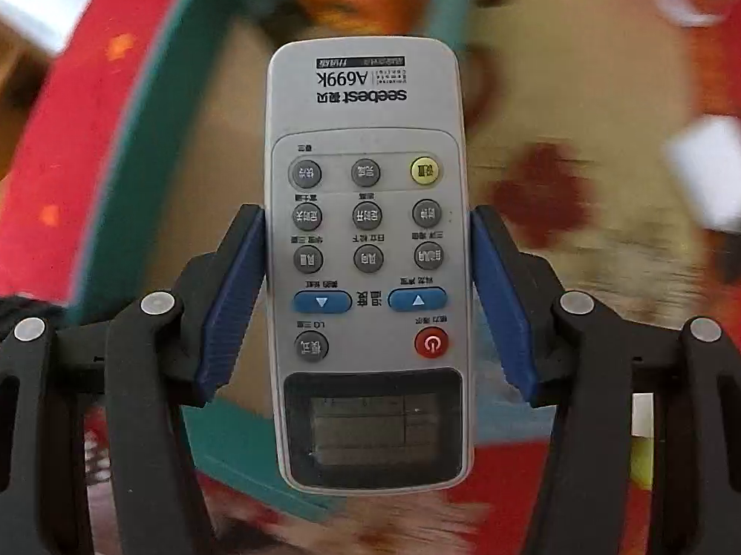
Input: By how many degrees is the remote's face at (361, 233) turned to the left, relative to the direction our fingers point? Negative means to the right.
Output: 1
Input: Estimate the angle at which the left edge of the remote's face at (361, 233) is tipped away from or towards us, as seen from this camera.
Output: Away by 2°
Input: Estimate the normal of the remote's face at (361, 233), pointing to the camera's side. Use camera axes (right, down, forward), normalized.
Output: x=-0.01, y=0.08, z=-1.00
